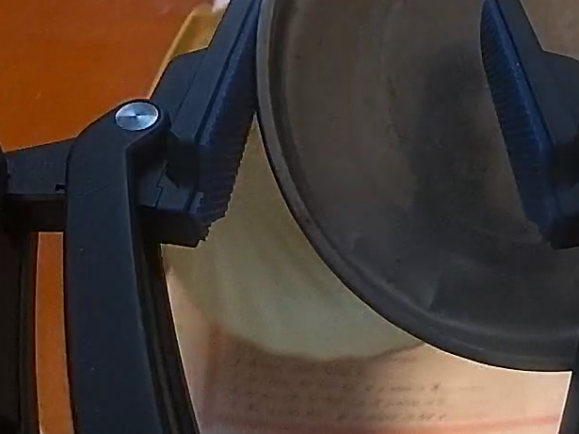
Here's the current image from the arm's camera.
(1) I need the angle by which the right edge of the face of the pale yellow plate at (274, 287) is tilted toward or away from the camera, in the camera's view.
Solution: Toward the camera by 3°.
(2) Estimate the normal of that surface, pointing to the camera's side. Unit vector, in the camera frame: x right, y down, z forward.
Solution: [-0.03, -0.11, -0.99]
